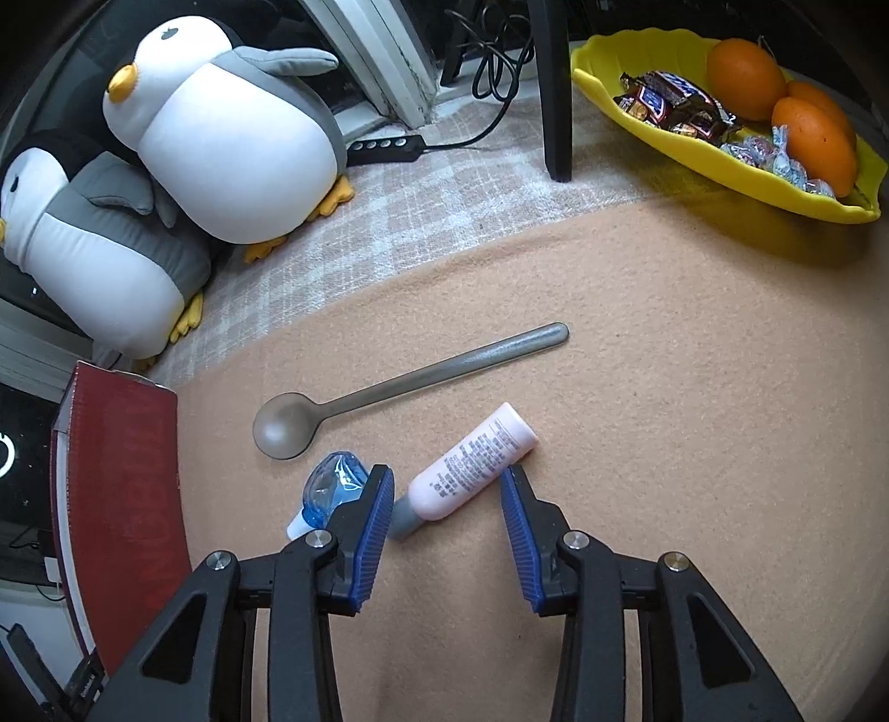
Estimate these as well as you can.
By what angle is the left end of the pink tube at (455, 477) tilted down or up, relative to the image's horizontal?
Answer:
down by 40°
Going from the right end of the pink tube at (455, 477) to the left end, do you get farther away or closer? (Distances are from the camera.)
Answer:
farther away
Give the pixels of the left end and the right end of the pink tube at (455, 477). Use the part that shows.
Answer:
(386, 533) and (523, 418)
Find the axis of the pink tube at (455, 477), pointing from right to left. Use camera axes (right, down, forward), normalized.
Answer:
x=-0.71, y=0.69, z=0.15
